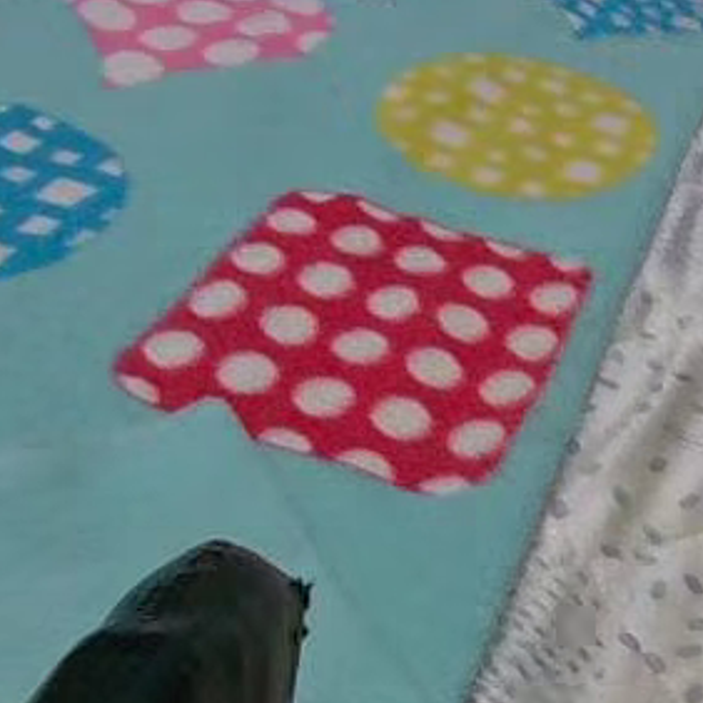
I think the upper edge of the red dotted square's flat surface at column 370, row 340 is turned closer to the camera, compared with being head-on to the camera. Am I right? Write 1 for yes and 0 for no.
0
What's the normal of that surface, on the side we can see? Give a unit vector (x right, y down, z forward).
(0.01, -0.78, -0.63)
